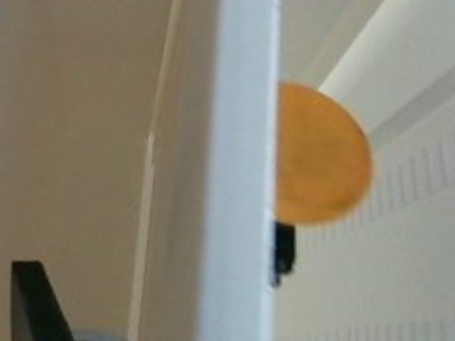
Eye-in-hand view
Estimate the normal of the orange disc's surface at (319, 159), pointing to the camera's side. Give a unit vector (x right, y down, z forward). [0.25, -0.32, -0.92]
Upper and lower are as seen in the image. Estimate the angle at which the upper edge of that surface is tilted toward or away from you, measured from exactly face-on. 21 degrees away from me
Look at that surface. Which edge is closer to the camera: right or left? the left edge
